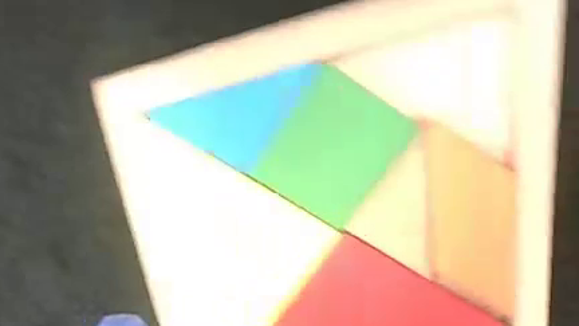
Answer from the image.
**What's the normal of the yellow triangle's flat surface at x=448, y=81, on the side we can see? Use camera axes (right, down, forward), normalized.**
x=0.19, y=0.28, z=-0.94

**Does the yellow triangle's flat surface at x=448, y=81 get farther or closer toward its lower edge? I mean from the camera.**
farther

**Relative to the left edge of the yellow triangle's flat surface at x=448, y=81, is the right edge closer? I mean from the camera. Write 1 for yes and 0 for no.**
0

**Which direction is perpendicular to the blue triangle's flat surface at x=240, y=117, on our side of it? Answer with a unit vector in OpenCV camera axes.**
x=0.18, y=0.25, z=-0.95

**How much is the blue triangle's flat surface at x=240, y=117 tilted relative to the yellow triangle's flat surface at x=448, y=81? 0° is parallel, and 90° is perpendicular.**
2 degrees

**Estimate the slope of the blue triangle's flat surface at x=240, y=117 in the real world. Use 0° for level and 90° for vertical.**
2 degrees

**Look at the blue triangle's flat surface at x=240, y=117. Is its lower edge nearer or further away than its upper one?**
further away

